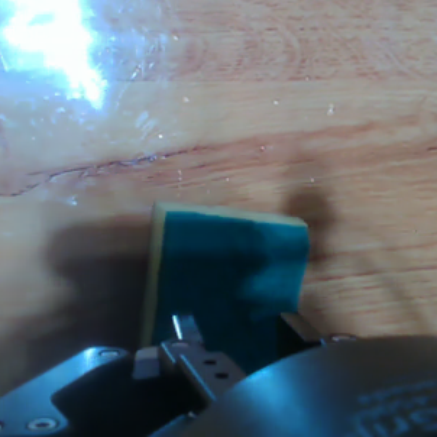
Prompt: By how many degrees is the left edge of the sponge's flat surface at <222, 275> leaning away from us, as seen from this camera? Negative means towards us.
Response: -13

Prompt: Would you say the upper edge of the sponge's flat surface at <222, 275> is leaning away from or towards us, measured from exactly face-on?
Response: Towards us.

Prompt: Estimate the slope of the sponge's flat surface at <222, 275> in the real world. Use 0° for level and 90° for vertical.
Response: 4 degrees.

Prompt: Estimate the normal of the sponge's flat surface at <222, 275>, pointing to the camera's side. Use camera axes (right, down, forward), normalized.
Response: (0.21, 0.20, -0.96)

